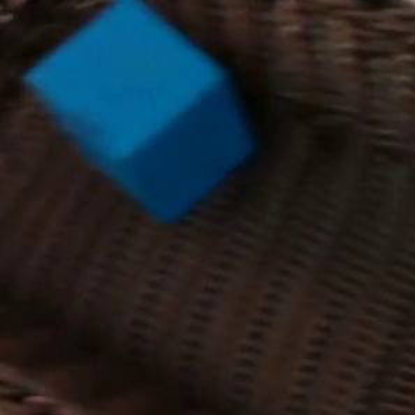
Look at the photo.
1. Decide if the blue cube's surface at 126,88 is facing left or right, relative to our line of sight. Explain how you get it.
Normal (right, down, forward): [-0.26, -0.42, -0.87]
Result: left
